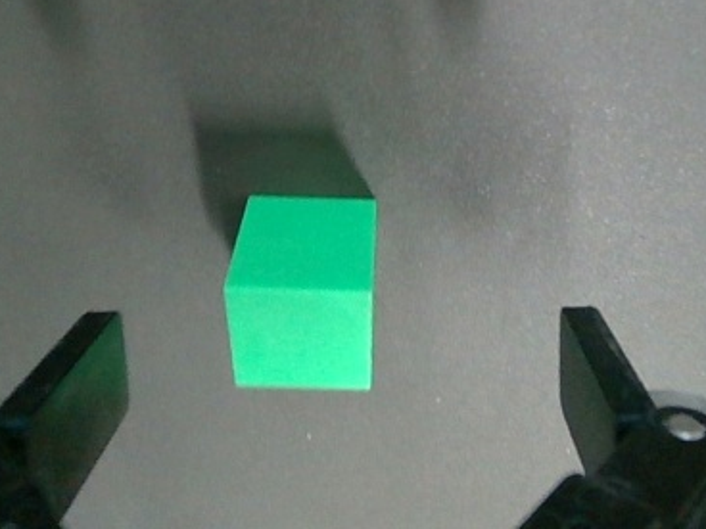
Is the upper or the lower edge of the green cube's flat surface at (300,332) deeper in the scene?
lower
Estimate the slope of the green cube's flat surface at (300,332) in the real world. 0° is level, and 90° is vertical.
5 deg
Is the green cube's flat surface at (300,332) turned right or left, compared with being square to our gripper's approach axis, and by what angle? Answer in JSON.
{"direction": "left", "degrees": 1}
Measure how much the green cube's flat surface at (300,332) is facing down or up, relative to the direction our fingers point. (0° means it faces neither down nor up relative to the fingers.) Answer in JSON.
{"direction": "down", "degrees": 19}
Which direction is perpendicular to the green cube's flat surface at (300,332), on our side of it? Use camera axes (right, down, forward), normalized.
(-0.05, 0.62, -0.78)
